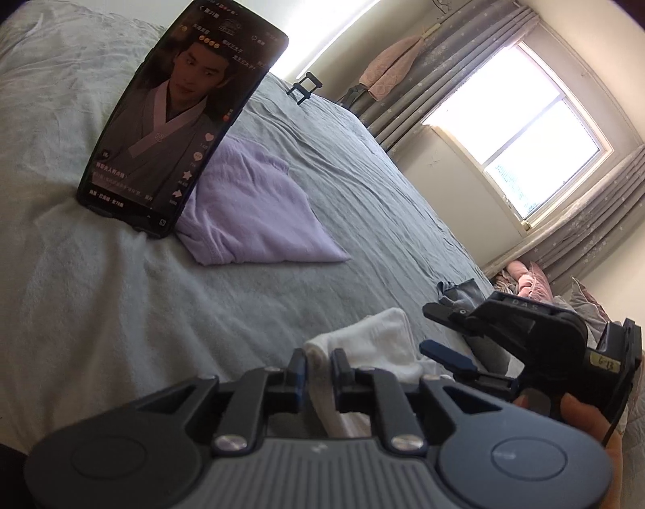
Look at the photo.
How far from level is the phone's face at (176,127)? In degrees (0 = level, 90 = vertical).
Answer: 65°
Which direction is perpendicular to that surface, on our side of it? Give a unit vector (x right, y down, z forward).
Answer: x=0.45, y=0.37, z=-0.81
